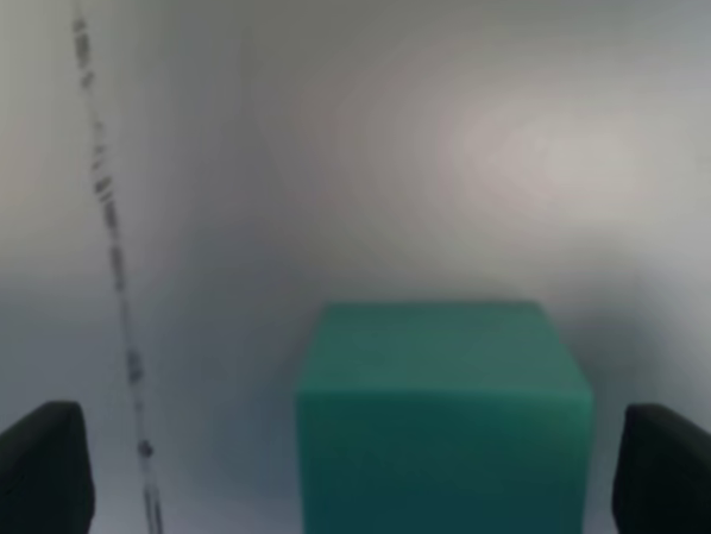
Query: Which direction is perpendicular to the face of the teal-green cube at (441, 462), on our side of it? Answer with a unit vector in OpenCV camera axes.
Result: (-0.06, 0.23, -0.97)
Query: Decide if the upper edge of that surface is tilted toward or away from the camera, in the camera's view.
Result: Toward the camera
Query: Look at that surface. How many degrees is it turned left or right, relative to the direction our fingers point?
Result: 5° left
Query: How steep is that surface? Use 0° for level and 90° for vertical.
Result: 3°
